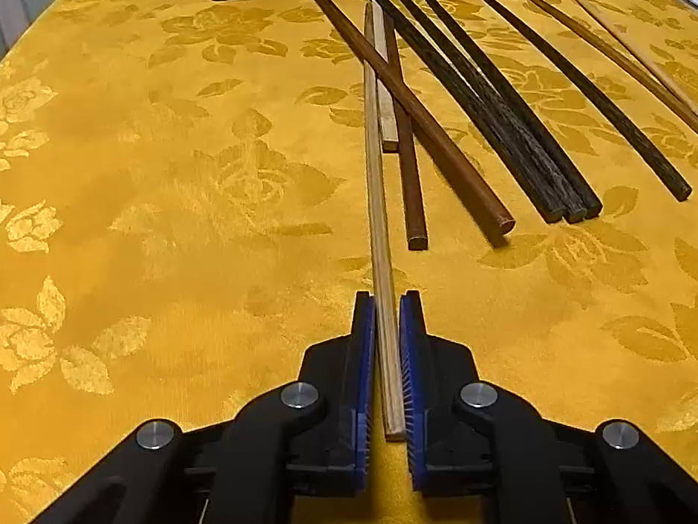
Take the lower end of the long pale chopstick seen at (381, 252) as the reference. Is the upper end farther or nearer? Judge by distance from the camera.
Farther.
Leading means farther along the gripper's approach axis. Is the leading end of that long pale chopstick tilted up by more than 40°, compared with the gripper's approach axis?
No.
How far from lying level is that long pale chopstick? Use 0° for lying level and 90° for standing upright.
1°.
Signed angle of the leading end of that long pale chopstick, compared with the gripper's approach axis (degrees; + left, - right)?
3
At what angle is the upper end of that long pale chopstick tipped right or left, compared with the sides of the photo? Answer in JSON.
{"direction": "left", "degrees": 4}
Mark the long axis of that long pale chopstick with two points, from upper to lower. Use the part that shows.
(367, 64) and (395, 440)
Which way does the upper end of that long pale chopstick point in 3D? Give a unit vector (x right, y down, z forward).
(-0.01, -0.79, 0.62)
